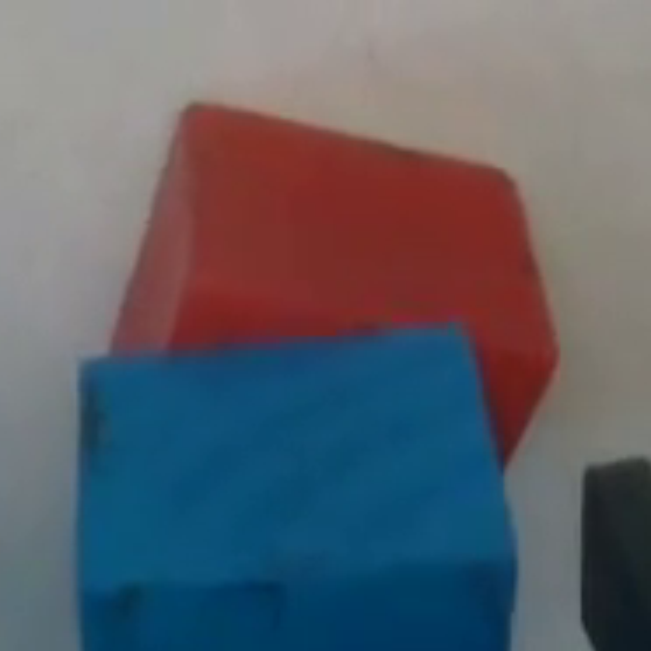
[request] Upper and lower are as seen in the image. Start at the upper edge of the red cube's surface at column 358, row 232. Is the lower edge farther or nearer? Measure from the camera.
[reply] nearer
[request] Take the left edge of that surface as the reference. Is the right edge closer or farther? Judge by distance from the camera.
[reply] farther
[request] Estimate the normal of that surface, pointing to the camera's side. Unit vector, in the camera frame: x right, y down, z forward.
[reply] (0.28, -0.83, -0.48)
